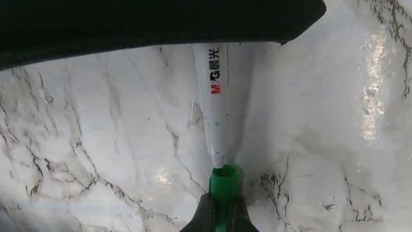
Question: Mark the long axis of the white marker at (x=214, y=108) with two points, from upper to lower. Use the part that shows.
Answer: (x=210, y=43) and (x=218, y=168)

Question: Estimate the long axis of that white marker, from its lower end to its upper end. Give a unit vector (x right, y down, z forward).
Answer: (-0.07, -0.76, -0.64)

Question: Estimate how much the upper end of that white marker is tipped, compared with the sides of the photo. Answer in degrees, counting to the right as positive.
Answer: -4

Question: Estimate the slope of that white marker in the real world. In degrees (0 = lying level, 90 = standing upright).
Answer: 21 deg.

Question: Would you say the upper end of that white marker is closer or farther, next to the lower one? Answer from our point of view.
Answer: Closer.

